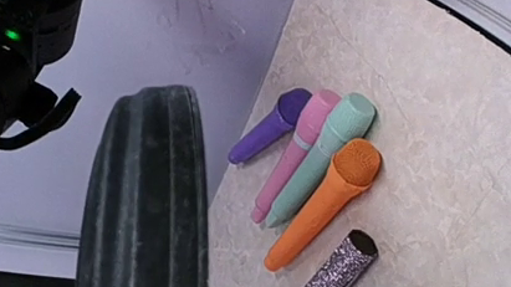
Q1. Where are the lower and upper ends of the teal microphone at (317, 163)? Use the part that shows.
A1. (268, 227) and (363, 96)

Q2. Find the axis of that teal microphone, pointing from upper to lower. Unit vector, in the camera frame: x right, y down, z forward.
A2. [-0.35, 0.63, 0.70]

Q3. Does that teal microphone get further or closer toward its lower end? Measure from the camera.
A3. further

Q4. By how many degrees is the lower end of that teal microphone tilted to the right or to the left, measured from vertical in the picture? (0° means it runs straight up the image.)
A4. 36 degrees to the left

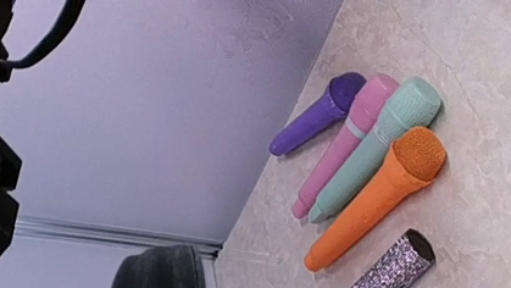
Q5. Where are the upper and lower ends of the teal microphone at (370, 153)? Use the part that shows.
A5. (428, 83) and (311, 222)

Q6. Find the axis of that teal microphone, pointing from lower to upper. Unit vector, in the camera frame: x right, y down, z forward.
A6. [0.33, -0.63, -0.71]

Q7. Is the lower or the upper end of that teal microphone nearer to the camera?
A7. the upper end

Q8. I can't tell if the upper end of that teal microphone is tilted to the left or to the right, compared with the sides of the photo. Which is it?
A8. to the right

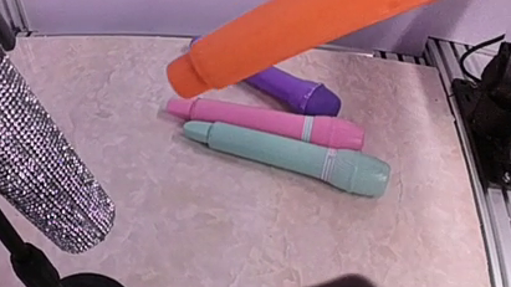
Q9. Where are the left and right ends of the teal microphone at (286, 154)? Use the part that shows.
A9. (184, 127) and (387, 183)

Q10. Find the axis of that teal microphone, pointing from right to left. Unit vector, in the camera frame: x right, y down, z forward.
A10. [-0.94, -0.25, 0.22]

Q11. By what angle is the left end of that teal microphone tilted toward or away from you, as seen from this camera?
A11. 9 degrees away from me

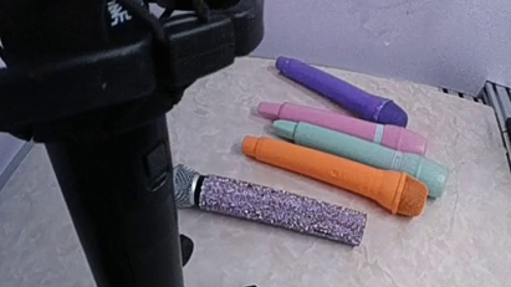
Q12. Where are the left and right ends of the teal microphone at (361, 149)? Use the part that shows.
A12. (273, 126) and (447, 179)

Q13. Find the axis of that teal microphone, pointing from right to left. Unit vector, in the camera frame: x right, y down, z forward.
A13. [-0.88, -0.21, 0.43]

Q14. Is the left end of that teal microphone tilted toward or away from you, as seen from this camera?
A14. away from me

